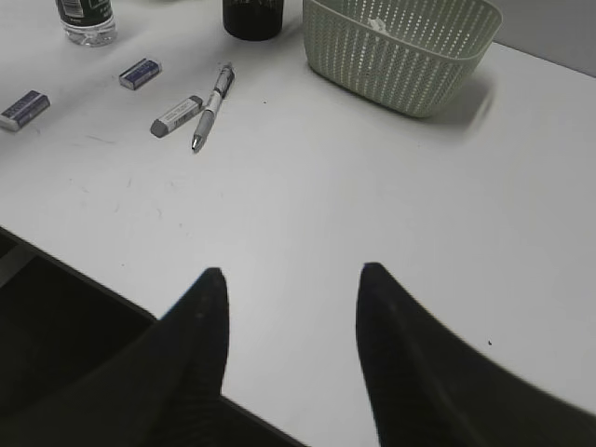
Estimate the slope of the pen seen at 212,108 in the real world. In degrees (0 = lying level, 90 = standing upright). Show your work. Ends: upper 231,64; lower 192,152
Axis, lower to upper (right, down, forward): x=0.18, y=-0.80, z=0.58
Up: x=0.09, y=-0.59, z=-0.80
Result: 1°
